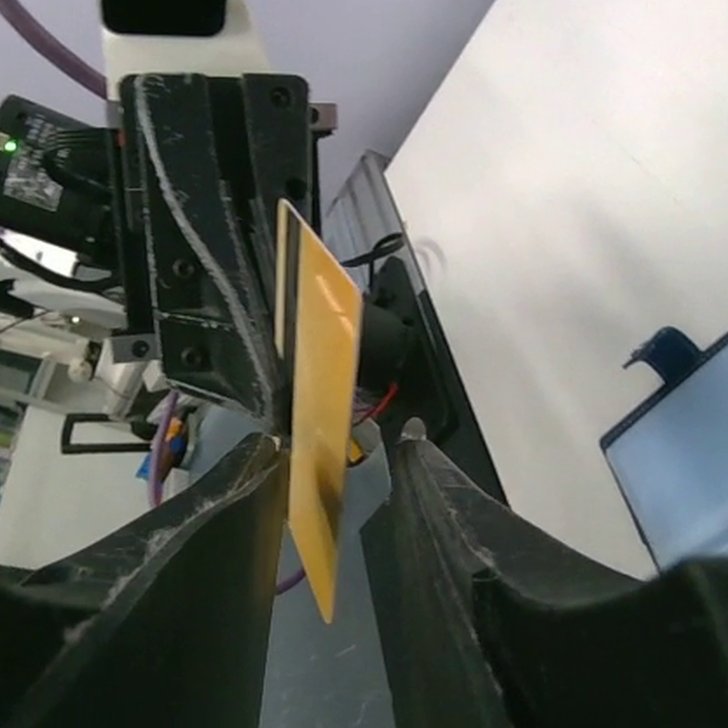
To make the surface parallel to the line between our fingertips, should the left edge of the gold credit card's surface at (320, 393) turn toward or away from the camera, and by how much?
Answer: Turn it 70 degrees toward the camera.
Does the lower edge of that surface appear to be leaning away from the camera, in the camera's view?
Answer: Yes.
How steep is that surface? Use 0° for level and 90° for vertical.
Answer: 25 degrees.
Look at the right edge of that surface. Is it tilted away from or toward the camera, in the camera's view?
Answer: Toward the camera.
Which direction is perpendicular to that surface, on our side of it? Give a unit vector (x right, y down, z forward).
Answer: (-0.93, 0.09, -0.35)
